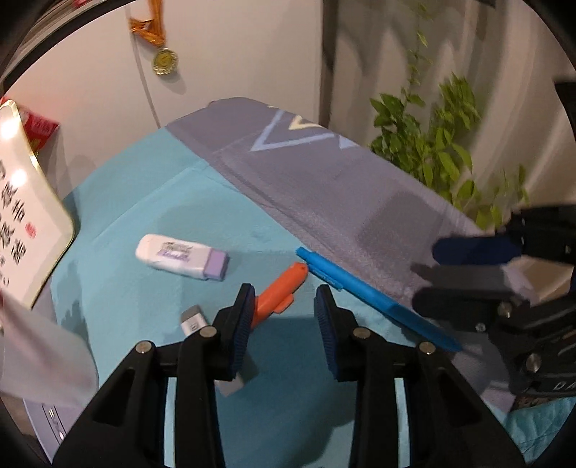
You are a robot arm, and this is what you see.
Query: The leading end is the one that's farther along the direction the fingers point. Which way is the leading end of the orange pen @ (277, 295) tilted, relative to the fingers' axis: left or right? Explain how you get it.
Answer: Ends: upper (306, 264); lower (248, 326)
Axis, lower to upper (right, down, forward): [0.66, -0.65, 0.38]
Fingers: [-0.01, -0.26, 0.97]
Result: right
